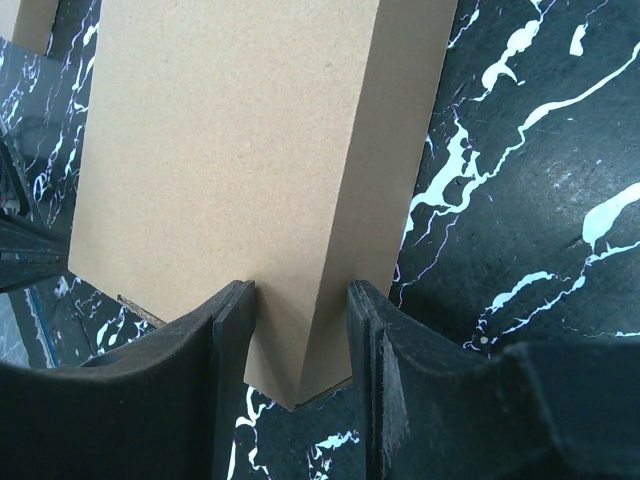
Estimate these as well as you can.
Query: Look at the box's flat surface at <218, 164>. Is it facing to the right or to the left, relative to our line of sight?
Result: To the left
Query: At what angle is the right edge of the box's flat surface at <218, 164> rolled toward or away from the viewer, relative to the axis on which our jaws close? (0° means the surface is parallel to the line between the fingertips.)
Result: 36 deg toward the viewer
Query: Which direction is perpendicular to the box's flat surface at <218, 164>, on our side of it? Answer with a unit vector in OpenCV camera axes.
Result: [-0.56, -0.02, -0.83]
